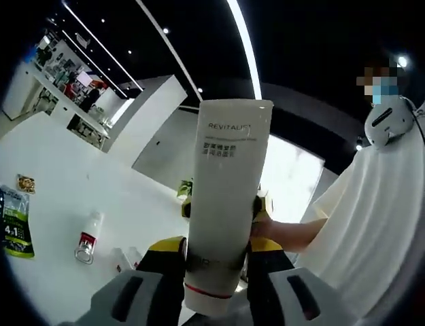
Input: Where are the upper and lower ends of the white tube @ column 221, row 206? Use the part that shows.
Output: column 234, row 95 and column 203, row 314
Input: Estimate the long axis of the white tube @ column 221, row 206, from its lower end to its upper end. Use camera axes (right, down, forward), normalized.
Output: x=0.12, y=-0.99, z=-0.06
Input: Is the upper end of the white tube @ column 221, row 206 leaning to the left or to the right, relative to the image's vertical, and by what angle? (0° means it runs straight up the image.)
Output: 8 degrees to the right
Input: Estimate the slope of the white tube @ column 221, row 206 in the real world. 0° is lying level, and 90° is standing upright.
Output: 59 degrees
